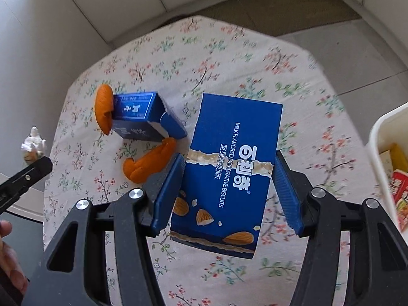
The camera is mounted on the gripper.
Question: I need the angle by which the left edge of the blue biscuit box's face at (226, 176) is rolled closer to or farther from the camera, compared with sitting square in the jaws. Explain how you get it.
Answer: Normal (right, down, forward): (-0.24, -0.22, -0.95)
Line between the fingertips: (0.99, 0.02, -0.12)
Result: Farther by 7 deg.

